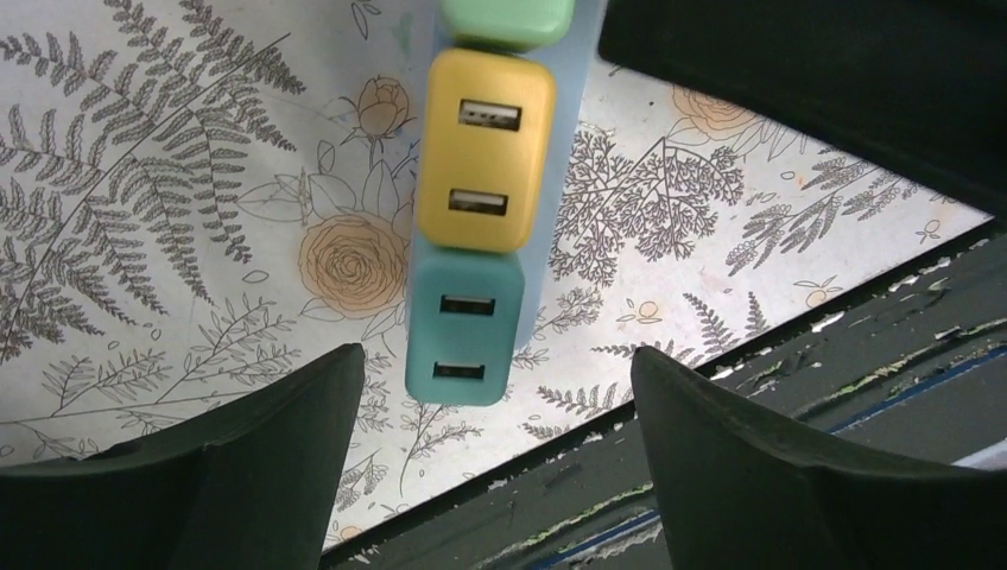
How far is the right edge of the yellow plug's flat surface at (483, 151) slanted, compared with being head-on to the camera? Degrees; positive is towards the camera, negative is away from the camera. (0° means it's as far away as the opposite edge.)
-2

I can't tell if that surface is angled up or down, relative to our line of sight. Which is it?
down

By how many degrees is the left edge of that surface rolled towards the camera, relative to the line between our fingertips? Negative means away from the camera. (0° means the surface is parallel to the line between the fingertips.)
5

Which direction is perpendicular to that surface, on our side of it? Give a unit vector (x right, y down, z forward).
[0.08, 0.41, -0.91]

